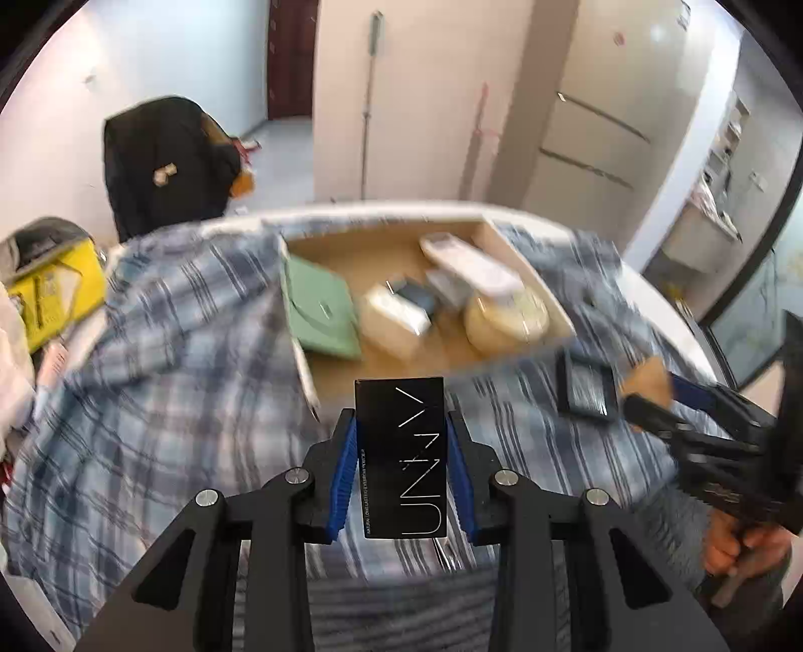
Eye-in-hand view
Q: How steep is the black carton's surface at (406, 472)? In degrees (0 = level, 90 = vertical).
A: 30 deg
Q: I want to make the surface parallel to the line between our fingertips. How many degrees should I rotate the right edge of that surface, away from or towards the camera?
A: turn it away from the camera by 2 deg
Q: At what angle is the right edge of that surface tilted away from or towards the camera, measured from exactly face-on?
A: towards by 1 deg
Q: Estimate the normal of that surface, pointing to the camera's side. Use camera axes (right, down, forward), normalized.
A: [-0.03, -0.19, -0.98]
